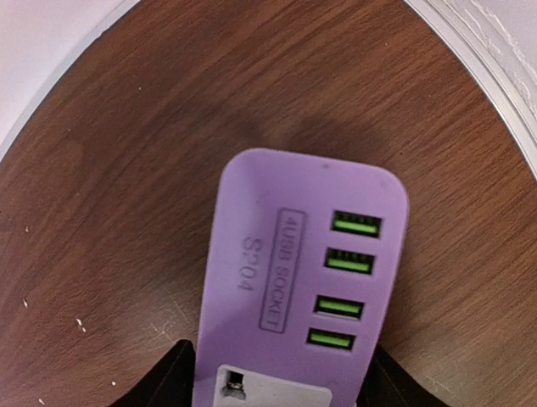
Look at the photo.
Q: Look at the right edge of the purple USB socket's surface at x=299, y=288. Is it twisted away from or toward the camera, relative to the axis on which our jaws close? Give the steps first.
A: Normal (right, down, forward): [-0.21, -0.05, -0.98]
Line between the fingertips: [1.00, -0.02, -0.02]
Result: toward
